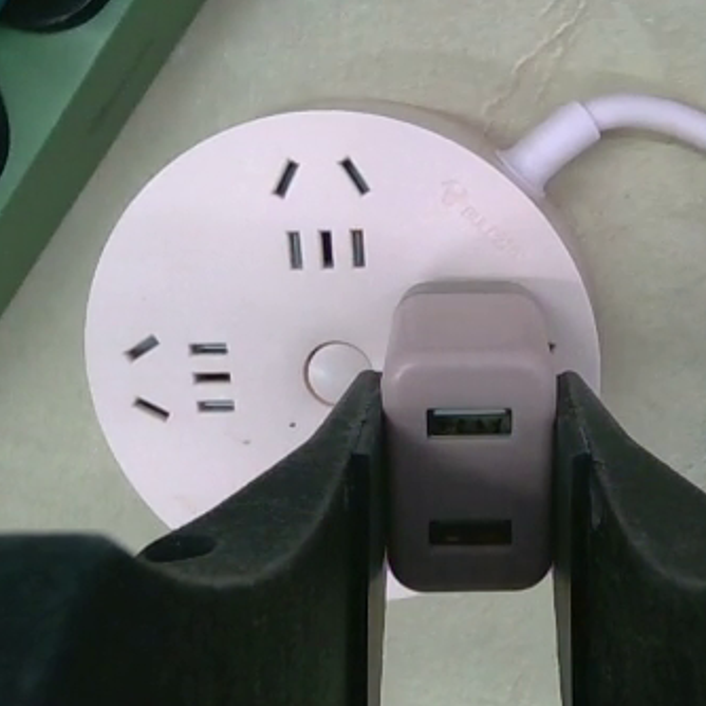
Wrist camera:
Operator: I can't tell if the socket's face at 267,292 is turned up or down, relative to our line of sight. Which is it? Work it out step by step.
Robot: Normal (right, down, forward): [-0.20, 0.36, -0.91]
Result: Down.
